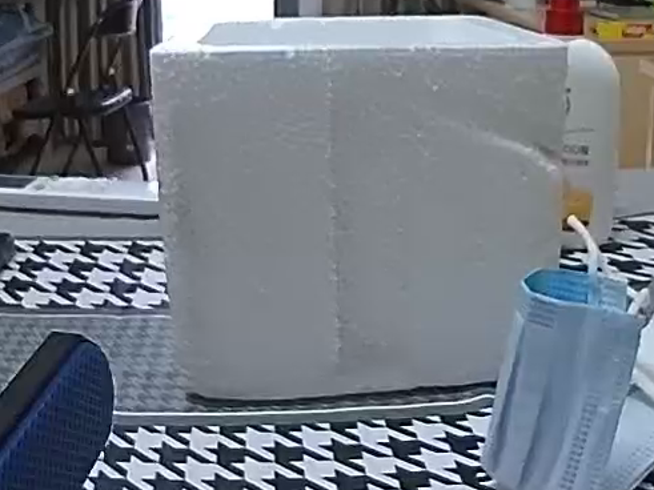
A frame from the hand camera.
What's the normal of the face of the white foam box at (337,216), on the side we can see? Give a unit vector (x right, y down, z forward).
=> x=0.07, y=0.35, z=-0.94
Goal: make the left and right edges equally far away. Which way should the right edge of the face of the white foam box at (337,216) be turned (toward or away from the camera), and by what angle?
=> turn it toward the camera by 5°
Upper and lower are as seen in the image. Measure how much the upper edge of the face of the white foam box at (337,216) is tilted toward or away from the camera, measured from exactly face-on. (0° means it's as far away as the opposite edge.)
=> toward the camera by 18°
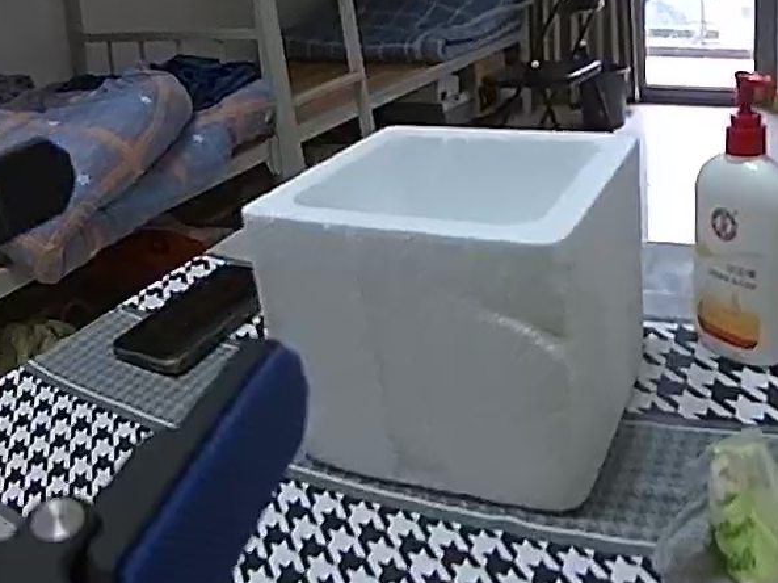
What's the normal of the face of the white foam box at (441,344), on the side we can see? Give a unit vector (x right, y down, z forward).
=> x=-0.45, y=0.44, z=-0.78
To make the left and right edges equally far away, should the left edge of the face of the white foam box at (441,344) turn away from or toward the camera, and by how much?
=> turn it toward the camera by 27°
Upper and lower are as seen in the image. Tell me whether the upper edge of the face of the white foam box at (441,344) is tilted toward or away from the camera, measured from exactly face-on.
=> toward the camera
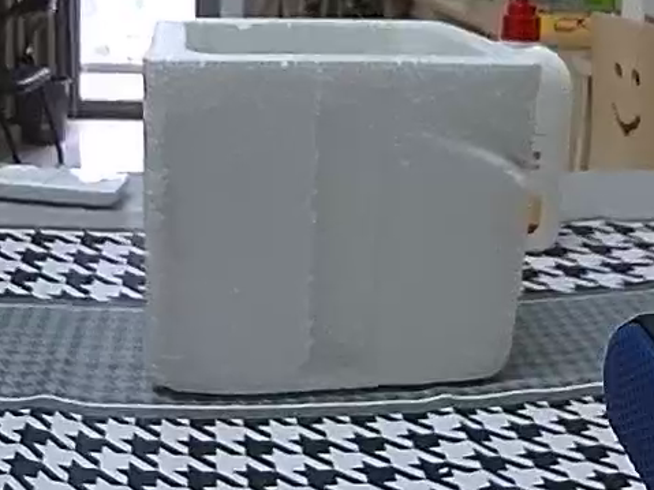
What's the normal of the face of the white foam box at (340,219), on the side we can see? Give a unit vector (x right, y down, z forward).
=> x=0.17, y=0.37, z=-0.92
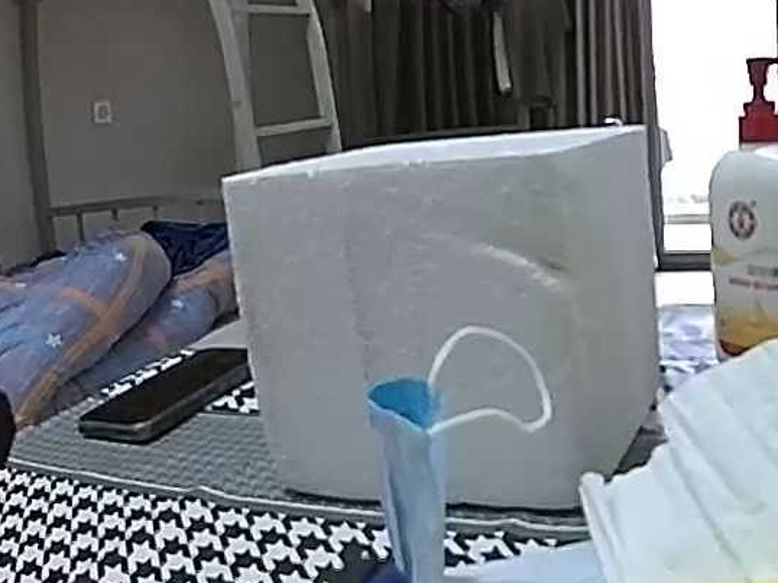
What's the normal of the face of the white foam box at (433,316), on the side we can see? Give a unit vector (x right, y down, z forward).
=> x=-0.45, y=0.24, z=-0.86
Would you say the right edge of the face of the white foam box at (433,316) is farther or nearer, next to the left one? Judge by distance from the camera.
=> nearer
